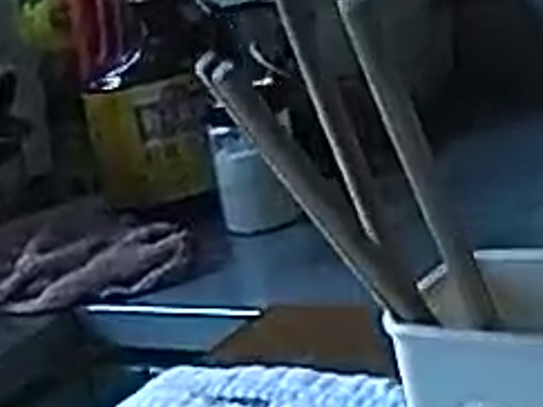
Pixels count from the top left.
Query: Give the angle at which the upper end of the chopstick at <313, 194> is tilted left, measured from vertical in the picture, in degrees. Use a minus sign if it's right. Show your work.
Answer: Ends: upper <205, 58>; lower <423, 331>
Result: 39
